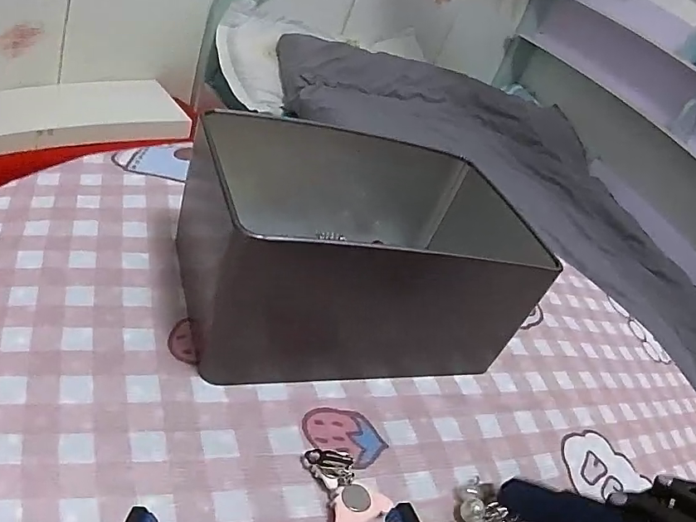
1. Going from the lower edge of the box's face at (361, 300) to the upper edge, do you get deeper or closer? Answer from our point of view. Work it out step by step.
Normal (right, down, forward): x=0.32, y=0.64, z=-0.69
Result: Closer.
